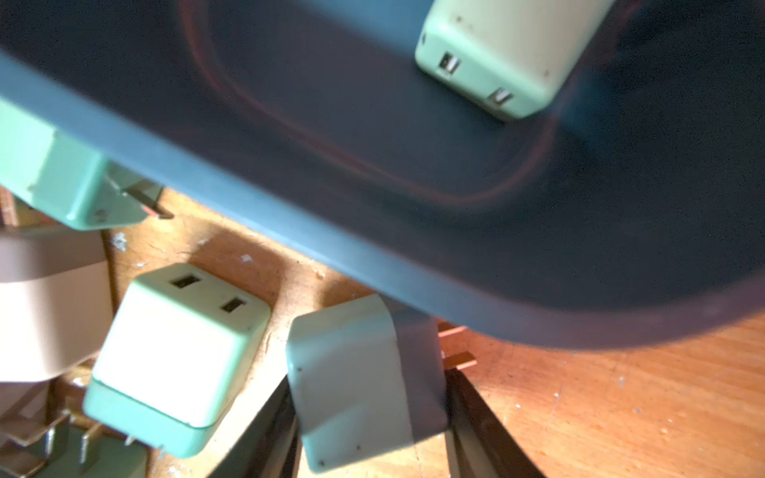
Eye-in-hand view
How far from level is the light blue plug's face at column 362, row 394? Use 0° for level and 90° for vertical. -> 11 degrees
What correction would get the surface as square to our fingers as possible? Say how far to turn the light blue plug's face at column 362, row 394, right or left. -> turn it left by 6 degrees
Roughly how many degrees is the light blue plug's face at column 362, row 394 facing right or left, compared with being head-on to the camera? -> right by 4 degrees
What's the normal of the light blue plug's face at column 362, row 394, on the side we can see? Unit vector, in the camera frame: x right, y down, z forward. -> (0.13, 0.02, -0.99)
